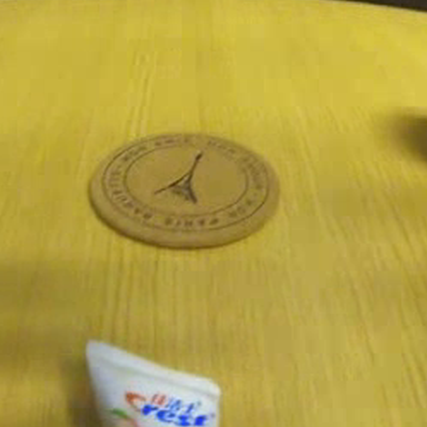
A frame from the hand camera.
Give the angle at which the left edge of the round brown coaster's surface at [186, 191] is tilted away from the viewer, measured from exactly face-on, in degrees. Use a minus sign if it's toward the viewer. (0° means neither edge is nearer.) -5
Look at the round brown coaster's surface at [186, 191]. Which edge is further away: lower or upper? Upper.
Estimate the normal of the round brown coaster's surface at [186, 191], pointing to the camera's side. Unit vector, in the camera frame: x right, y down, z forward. (0.09, -0.74, -0.67)
